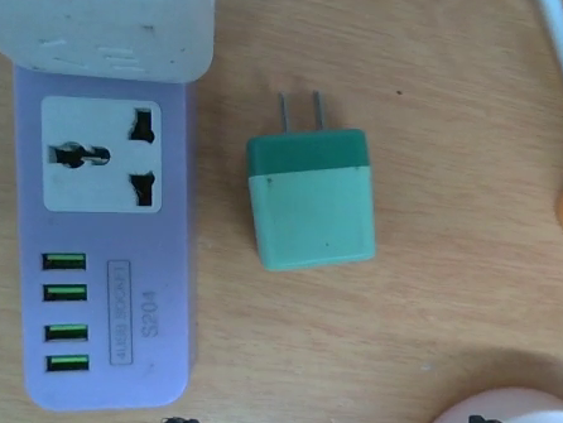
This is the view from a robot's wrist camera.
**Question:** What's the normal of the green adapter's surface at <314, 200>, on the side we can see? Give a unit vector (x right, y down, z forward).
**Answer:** (0.08, -0.03, -1.00)

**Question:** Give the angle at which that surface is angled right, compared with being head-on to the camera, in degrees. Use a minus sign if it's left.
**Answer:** 8

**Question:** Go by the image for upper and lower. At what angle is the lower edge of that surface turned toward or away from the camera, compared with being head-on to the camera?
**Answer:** Toward the camera by 3°

